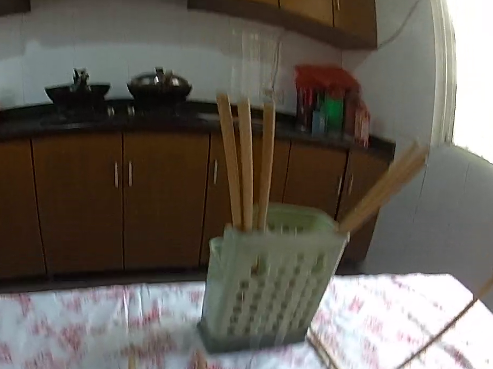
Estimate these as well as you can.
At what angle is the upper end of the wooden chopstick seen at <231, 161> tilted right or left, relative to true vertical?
10° left.
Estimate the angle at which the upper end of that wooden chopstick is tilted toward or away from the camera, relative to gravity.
28° toward.
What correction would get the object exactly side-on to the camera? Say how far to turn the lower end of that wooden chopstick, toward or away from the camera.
Turn it 39° toward the camera.
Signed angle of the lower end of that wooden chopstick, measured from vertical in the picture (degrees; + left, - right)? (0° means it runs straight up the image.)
-6
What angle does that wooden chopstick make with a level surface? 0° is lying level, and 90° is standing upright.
60°.
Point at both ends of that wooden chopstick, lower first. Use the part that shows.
<237, 229> and <222, 93>
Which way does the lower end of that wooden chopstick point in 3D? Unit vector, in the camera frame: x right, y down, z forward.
(0.02, 0.76, 0.65)
